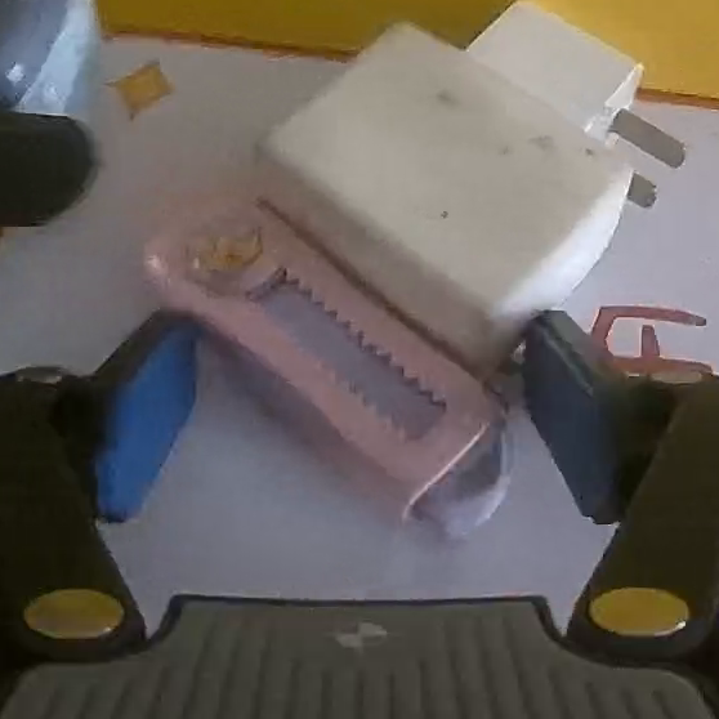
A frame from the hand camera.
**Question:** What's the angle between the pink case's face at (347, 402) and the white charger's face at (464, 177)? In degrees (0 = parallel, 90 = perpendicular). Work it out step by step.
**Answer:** Normal (right, down, forward): x=-0.07, y=-0.36, z=-0.93
Other normal: x=-0.01, y=-0.39, z=-0.92
Result: 4°

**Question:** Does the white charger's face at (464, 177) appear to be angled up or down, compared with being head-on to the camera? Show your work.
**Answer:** Normal (right, down, forward): x=-0.01, y=-0.39, z=-0.92
Result: up

